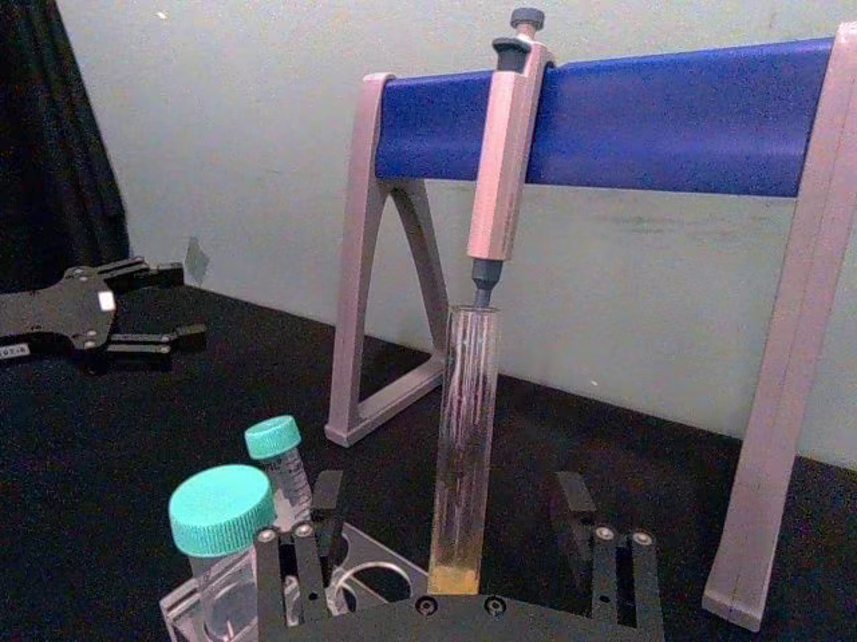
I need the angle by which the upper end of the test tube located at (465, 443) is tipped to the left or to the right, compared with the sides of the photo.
6° to the right
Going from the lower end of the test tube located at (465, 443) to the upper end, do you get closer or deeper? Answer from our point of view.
Closer
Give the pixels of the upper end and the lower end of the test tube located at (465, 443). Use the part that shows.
(478, 307) and (450, 595)
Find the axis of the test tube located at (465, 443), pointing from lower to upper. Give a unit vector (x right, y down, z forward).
(0.08, -0.98, -0.17)
